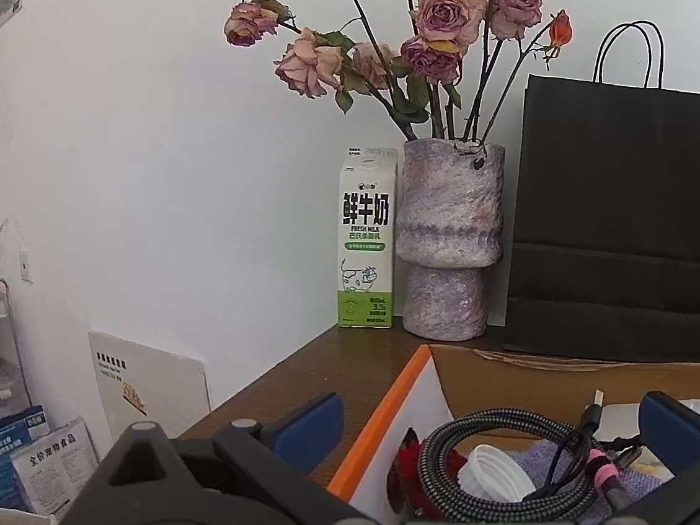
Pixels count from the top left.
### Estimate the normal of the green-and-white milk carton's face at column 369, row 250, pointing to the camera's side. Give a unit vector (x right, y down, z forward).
(-0.18, 0.15, -0.97)

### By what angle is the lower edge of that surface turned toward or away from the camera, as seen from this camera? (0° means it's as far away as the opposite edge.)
7 degrees away from the camera

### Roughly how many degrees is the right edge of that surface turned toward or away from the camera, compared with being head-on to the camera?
8 degrees toward the camera

